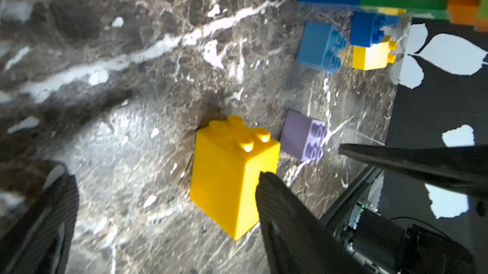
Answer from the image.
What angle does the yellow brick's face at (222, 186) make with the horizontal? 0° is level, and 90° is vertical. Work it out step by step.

Normal (right, down, forward): x=-0.58, y=0.26, z=-0.77
Up: x=0.81, y=0.37, z=-0.45
Result: 88 degrees

